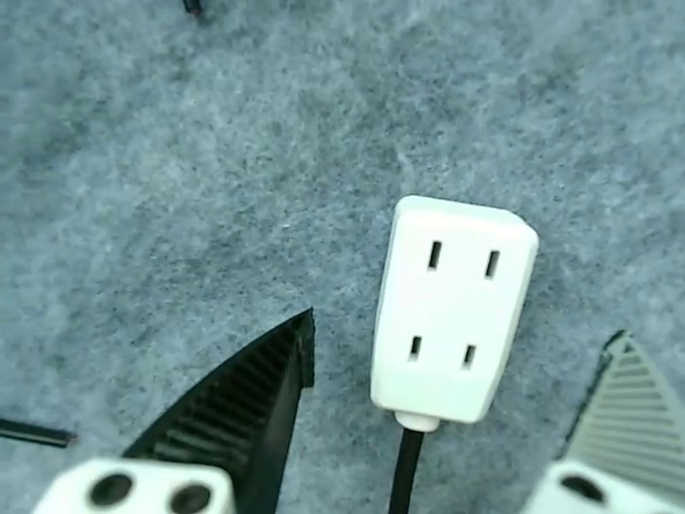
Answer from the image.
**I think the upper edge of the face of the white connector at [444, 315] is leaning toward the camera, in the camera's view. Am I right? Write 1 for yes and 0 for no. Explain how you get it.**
Normal (right, down, forward): [-0.09, 0.26, -0.96]
Result: 1

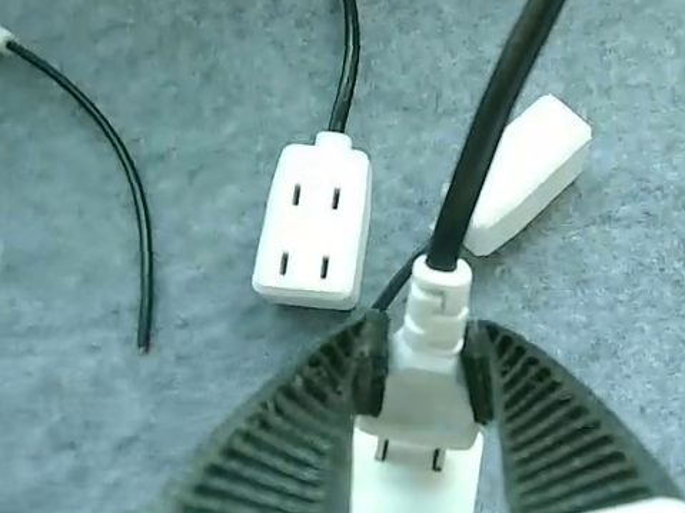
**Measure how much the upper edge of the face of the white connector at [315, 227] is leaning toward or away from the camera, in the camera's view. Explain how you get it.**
Normal (right, down, forward): [-0.17, -0.30, -0.94]
Result: away from the camera by 21 degrees

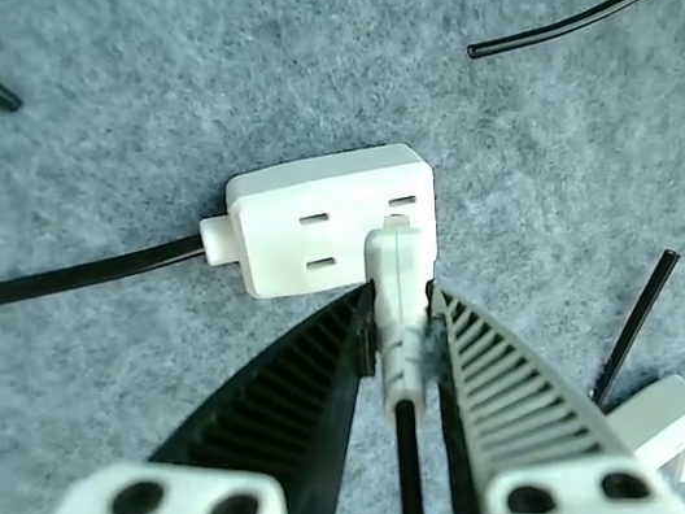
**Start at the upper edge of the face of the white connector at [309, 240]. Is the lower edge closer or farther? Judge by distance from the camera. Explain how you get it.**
Normal (right, down, forward): [0.31, 0.40, -0.86]
Result: farther

